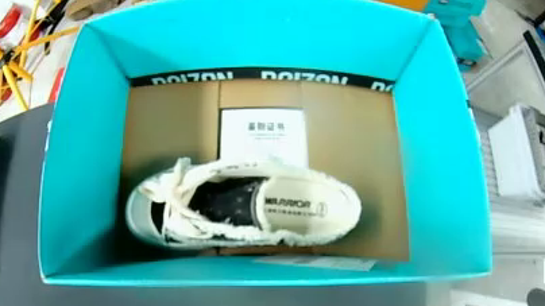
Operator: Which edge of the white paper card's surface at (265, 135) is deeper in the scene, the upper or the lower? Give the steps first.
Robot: Normal (right, down, forward): [0.02, -0.32, -0.95]
Result: The upper edge.
